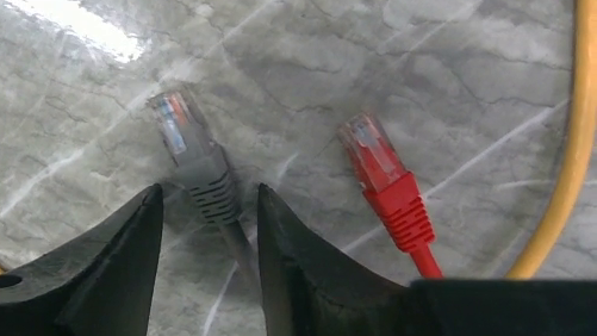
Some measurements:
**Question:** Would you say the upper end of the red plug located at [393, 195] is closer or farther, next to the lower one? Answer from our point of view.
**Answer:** Closer.

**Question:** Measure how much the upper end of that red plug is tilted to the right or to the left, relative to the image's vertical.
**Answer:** Left by 27 deg.

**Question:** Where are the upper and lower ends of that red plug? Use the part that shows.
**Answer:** [353, 117] and [435, 279]

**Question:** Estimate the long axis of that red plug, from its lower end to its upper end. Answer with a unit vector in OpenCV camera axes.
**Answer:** x=-0.46, y=-0.84, z=-0.28

